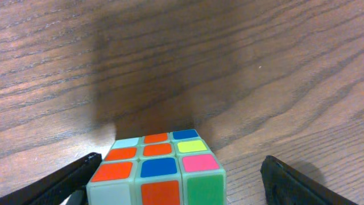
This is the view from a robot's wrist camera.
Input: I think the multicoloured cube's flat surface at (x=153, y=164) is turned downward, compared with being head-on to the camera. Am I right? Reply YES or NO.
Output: NO
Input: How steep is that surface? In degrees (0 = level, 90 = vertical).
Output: 89°
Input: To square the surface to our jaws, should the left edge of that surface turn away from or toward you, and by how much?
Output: Turn it 5° toward me
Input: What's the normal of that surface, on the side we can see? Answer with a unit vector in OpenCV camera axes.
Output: [-0.09, -0.98, -0.16]
